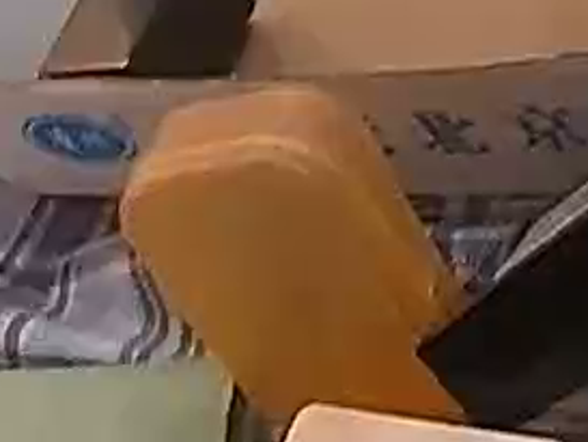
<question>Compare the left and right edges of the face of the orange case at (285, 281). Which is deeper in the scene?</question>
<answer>left</answer>
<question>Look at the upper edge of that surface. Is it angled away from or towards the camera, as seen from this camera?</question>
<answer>towards</answer>
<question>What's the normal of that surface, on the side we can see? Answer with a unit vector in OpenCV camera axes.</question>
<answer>[-0.31, 0.64, -0.70]</answer>
